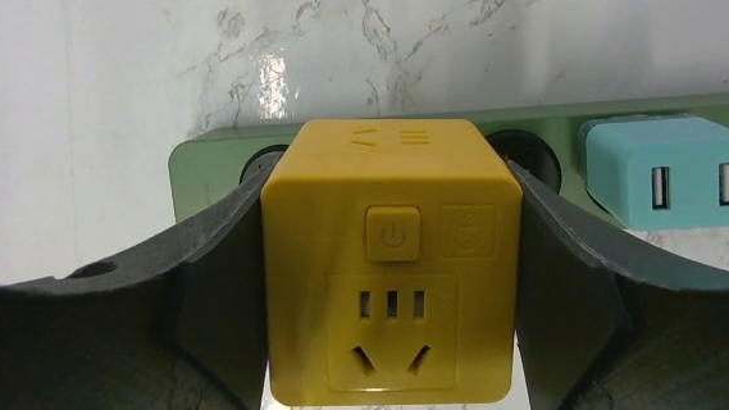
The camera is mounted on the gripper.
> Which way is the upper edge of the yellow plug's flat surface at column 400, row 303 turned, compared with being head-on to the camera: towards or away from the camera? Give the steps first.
Normal (right, down, forward): [-0.03, 0.24, -0.97]
Result: Towards
